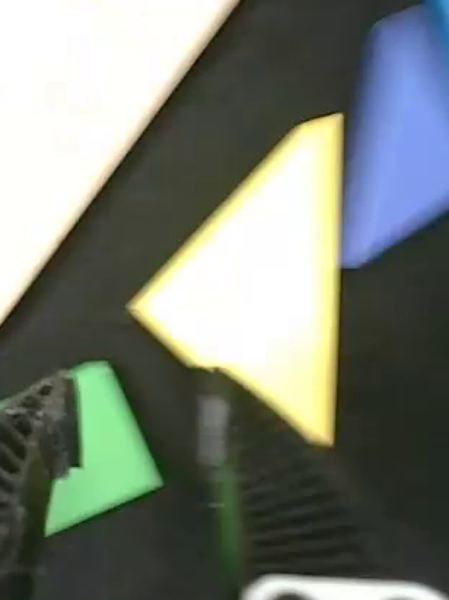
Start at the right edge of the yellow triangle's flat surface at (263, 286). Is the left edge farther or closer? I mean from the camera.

closer

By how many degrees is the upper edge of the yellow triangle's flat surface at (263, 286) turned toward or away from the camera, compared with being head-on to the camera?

toward by 6 degrees

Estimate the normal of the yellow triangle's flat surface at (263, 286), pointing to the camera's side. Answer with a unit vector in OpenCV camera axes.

[0.30, 0.11, -0.95]

